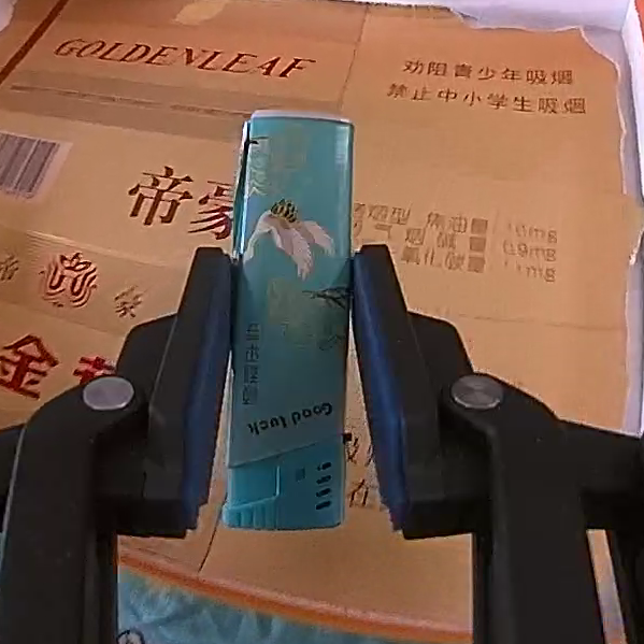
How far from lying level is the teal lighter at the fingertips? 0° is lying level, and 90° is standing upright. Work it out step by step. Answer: Ends: upper (293, 112); lower (283, 531)
Axis, lower to upper (right, down, forward): x=0.01, y=-0.99, z=0.12
Up: x=-0.08, y=-0.40, z=-0.91
Result: 17°
